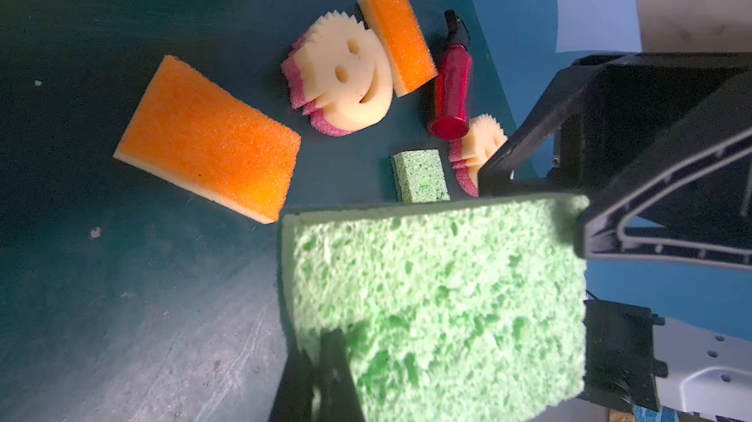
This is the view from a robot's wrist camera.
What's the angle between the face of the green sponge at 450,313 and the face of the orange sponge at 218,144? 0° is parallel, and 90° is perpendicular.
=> 18°.
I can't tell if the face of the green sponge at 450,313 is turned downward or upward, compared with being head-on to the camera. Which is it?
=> Downward.
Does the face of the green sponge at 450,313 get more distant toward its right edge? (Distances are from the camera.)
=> Yes.
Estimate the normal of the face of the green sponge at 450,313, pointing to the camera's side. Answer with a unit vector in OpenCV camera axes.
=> [0.52, 0.09, -0.85]
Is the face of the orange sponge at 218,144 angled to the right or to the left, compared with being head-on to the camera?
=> To the right.
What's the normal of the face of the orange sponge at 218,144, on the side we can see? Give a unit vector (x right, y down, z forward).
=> [0.74, -0.05, -0.68]
